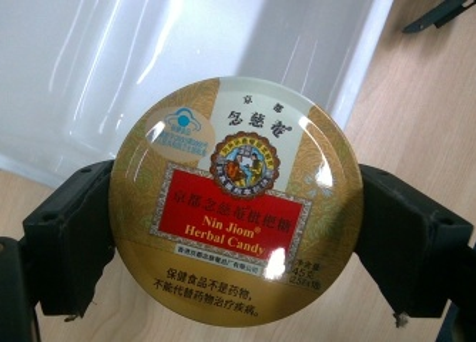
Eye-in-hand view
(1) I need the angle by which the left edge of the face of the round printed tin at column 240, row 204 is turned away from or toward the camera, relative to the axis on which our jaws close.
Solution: away by 2°
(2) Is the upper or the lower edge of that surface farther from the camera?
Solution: lower
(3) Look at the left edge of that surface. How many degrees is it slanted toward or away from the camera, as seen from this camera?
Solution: toward by 5°
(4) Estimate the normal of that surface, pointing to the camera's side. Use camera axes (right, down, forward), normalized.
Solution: [0.09, 0.09, -0.99]
